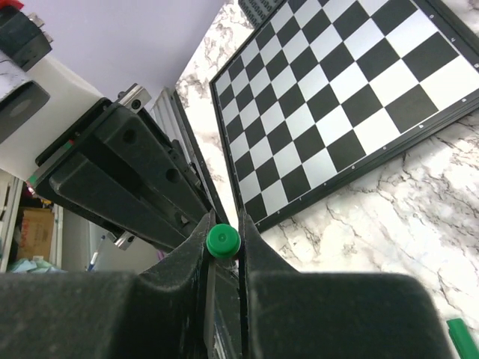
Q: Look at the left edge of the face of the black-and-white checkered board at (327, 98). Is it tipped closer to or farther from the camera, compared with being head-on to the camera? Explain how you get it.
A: Normal (right, down, forward): (-0.74, -0.20, -0.65)
Result: Farther from the camera.
